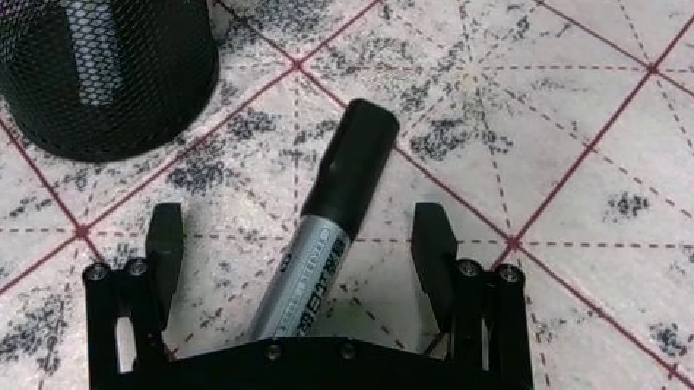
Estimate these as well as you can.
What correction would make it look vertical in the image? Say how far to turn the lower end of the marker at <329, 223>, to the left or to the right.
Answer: Turn it 24 degrees to the right
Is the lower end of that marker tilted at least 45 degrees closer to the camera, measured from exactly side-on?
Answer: No
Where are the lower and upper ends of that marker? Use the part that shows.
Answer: <273, 351> and <379, 106>
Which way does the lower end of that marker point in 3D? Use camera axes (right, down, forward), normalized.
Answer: [-0.37, 0.83, -0.41]
